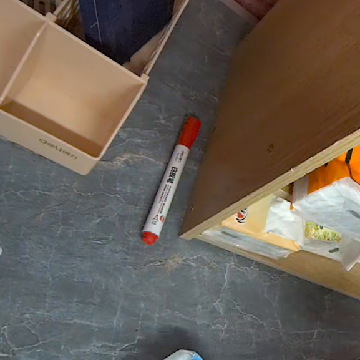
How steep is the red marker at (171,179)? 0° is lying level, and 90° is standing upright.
0 degrees
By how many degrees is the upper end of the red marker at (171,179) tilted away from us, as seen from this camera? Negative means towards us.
26
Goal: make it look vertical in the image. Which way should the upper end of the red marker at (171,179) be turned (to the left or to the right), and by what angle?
turn it left by 21 degrees
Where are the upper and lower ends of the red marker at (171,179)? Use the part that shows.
(194,117) and (146,243)
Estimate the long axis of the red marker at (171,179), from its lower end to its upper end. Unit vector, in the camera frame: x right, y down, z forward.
x=0.30, y=-0.85, z=0.44
